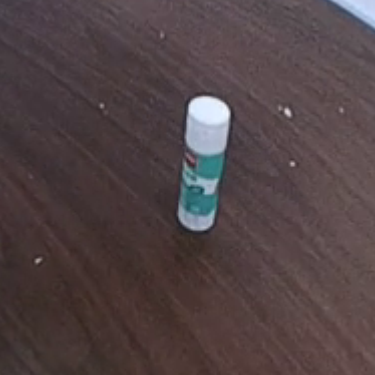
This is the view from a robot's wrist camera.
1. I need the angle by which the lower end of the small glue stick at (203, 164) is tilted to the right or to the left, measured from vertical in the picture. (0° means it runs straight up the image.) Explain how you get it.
Ends: lower (194, 231); upper (209, 96)
Result: 6° left.
